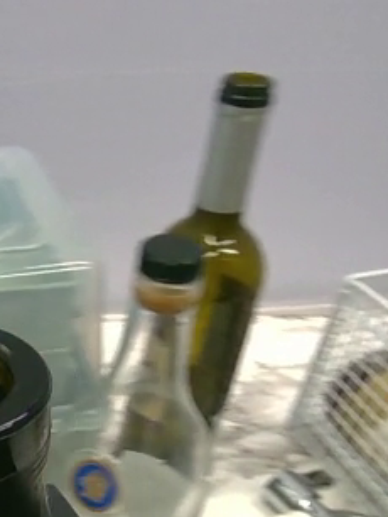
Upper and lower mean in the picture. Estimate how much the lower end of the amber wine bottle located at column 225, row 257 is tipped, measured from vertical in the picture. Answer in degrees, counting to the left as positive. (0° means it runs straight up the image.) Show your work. Ends: lower column 214, row 423; upper column 236, row 73
Result: 4
